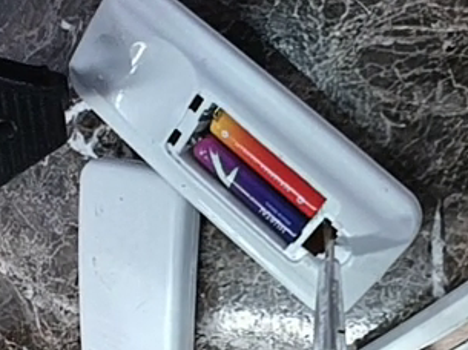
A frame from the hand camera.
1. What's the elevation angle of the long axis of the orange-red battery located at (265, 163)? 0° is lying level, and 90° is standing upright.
6 deg.
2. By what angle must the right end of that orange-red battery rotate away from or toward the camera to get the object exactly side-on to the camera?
Turn it 13 deg away from the camera.
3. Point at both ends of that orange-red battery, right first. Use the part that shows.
(319, 210) and (212, 116)
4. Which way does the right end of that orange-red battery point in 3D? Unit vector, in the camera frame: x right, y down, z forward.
x=0.72, y=0.65, z=-0.24
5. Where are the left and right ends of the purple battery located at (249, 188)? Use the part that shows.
(198, 141) and (301, 234)
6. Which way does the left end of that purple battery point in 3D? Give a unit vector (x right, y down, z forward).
x=-0.72, y=-0.65, z=0.23
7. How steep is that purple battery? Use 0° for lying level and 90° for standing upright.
6 deg.
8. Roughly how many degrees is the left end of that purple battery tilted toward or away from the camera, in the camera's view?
11 deg away from the camera.
